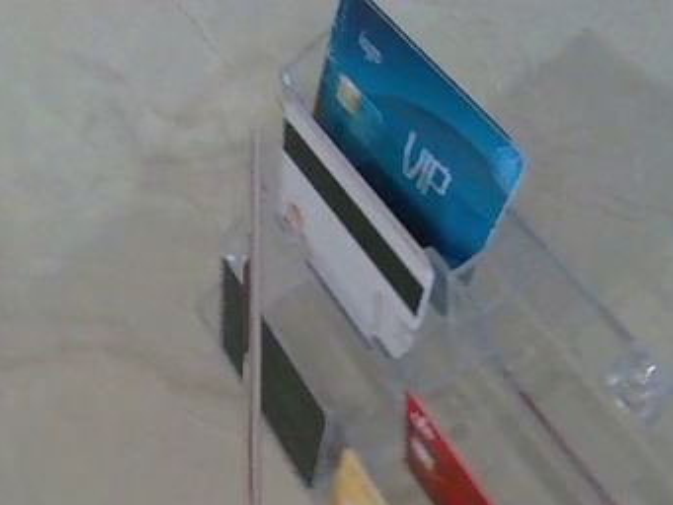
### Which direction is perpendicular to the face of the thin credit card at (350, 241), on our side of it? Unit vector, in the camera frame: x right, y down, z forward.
[-0.86, 0.24, -0.45]

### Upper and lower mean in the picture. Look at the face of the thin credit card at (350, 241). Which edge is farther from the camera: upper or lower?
Lower.

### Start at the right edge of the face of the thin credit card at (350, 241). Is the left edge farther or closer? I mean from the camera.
Farther.

